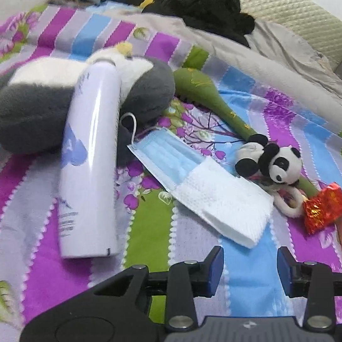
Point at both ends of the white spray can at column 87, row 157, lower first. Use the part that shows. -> column 90, row 257 and column 105, row 60
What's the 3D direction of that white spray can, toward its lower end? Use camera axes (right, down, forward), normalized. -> [0.07, 0.94, -0.33]
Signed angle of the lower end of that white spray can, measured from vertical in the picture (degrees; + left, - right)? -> 4
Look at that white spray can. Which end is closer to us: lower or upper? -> The lower end
